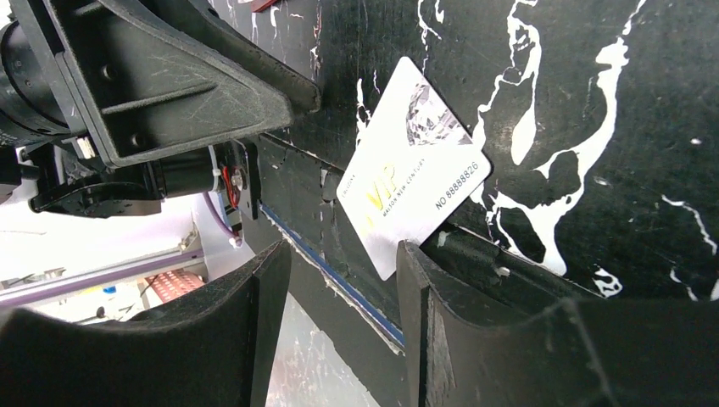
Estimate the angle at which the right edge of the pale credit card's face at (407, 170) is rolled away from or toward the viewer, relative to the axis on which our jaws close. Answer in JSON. {"direction": "toward", "degrees": 57}
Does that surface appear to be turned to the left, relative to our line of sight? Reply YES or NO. YES
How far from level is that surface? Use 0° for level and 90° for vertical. 0°.
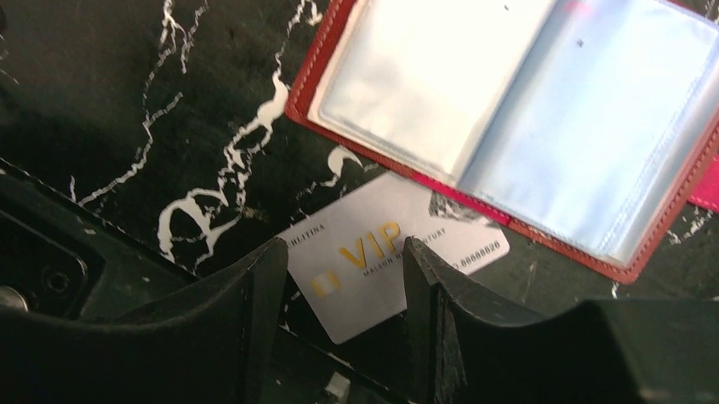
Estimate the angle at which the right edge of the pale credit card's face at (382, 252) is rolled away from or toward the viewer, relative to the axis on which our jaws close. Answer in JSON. {"direction": "toward", "degrees": 2}
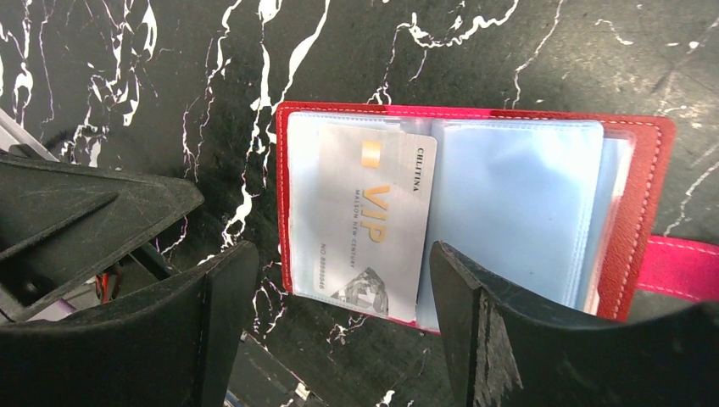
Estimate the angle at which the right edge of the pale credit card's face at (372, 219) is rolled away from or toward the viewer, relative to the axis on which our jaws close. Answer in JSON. {"direction": "toward", "degrees": 26}
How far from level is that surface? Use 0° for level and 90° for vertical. 0°.
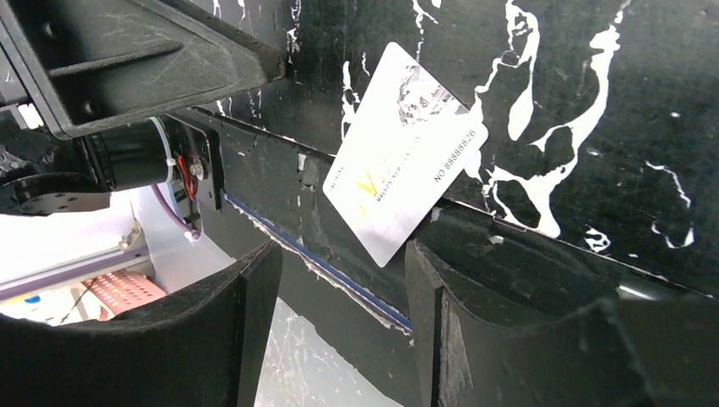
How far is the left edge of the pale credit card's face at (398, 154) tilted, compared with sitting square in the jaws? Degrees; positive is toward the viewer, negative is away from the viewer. -48
